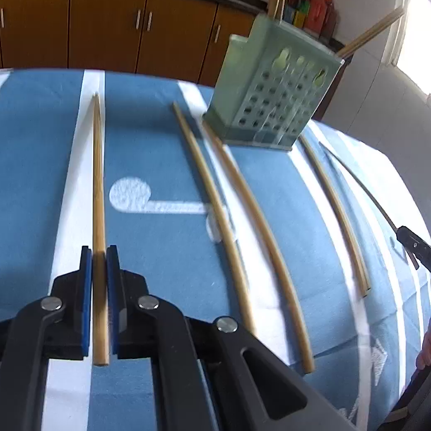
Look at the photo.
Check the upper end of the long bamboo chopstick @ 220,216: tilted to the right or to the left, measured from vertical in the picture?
To the left.

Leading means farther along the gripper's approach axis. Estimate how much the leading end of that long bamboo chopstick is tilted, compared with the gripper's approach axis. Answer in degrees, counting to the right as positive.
-1

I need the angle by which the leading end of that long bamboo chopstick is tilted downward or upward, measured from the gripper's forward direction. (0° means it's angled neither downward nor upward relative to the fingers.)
35° upward.

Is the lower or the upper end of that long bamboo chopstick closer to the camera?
The lower end.

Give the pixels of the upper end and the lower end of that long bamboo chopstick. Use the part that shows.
173,103 and 251,334

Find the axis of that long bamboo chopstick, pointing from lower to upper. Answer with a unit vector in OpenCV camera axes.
x=-0.29, y=-0.82, z=0.50

